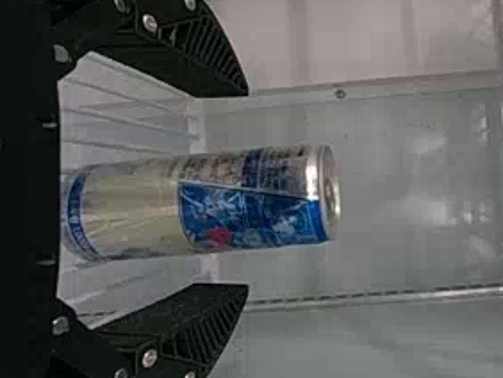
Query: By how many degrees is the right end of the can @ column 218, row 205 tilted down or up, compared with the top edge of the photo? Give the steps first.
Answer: Ends: right column 339, row 196; left column 61, row 217
Result: 4 degrees up
